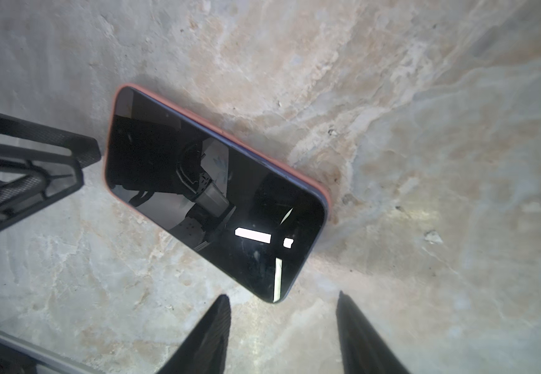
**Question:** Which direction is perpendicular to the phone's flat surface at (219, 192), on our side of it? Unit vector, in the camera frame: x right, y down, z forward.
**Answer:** x=-0.32, y=0.18, z=-0.93

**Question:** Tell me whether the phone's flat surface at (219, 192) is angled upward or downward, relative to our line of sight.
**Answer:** down

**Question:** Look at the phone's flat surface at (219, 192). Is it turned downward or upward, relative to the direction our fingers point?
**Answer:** up

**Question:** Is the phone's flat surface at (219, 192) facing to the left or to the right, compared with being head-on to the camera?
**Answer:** left

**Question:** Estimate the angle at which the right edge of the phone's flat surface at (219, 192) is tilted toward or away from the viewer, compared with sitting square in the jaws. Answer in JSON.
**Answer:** {"direction": "toward", "degrees": 16}

